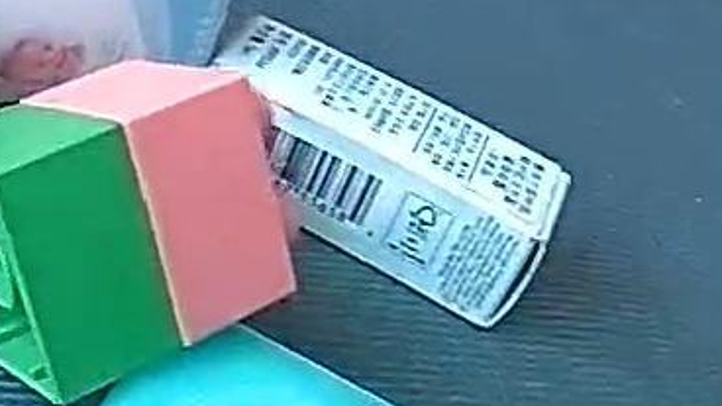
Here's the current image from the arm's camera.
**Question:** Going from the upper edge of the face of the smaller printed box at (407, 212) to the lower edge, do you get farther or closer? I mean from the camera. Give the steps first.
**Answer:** Normal (right, down, forward): (-0.29, 0.51, -0.81)
Result: Farther

